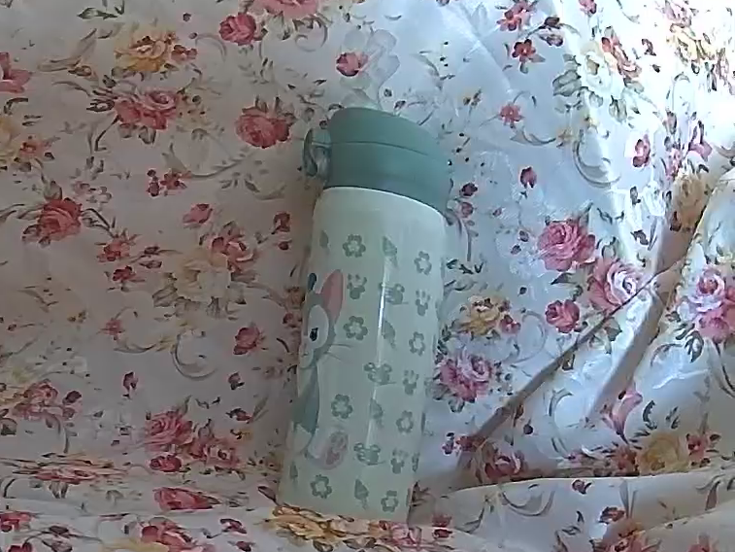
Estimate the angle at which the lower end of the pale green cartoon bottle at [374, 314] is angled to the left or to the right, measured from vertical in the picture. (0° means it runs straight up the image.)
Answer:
to the left by 4 deg
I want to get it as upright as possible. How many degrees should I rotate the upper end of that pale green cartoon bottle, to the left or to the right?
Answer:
turn it to the left by 1 deg
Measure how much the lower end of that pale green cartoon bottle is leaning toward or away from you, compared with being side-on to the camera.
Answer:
toward me by 6 deg
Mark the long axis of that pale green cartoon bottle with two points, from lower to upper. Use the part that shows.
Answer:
[347, 521] and [379, 108]
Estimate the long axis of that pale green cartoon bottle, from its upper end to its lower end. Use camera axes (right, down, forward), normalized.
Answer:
(-0.12, 0.98, -0.15)
